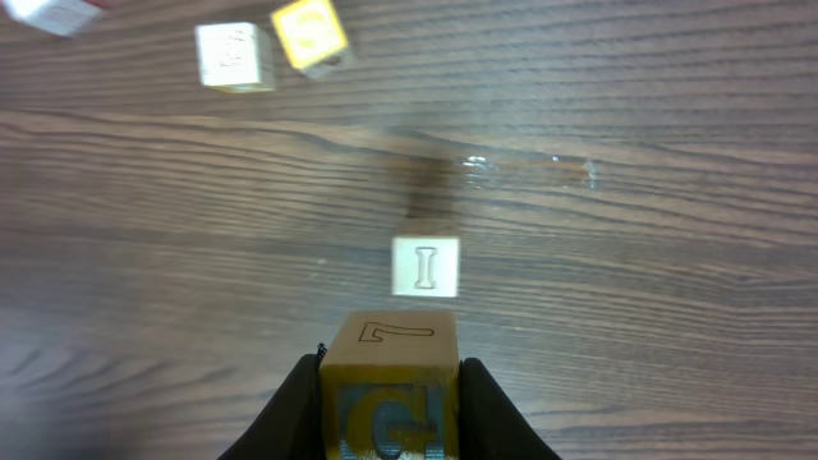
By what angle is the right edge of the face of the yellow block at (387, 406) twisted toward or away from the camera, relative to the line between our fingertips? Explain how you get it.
Normal (right, down, forward): x=-0.06, y=0.02, z=-1.00
Line between the fingertips: x=1.00, y=0.01, z=0.00
Result: Toward by 3 deg.
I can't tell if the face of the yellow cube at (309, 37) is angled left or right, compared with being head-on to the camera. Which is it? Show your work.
Normal (right, down, forward): x=-0.07, y=0.17, z=-0.98
Result: Left.
